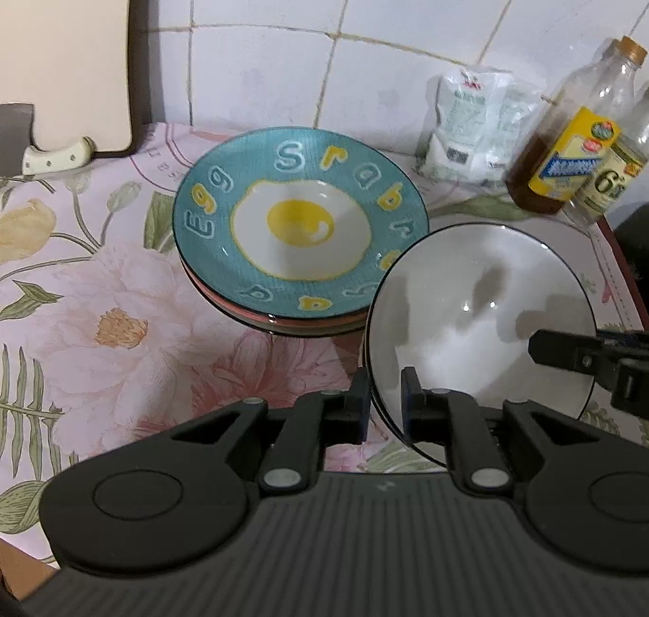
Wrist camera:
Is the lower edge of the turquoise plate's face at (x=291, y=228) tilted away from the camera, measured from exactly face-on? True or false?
false
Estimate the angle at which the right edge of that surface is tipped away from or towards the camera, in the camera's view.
6° away
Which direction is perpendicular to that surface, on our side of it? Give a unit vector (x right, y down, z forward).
x=0.14, y=-0.48, z=-0.87
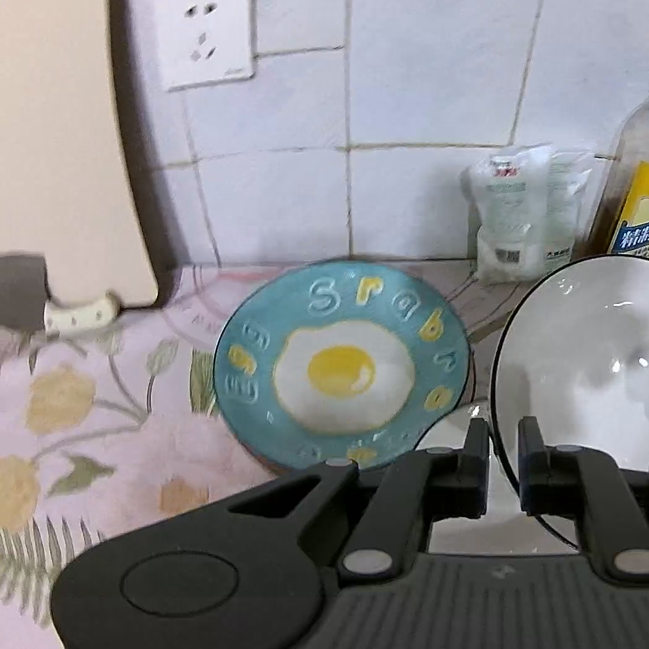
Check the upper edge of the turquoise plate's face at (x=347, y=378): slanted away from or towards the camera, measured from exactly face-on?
away
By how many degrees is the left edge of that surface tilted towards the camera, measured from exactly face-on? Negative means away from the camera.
-7
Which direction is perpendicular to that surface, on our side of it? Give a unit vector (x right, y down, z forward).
x=-0.12, y=-0.66, z=-0.74
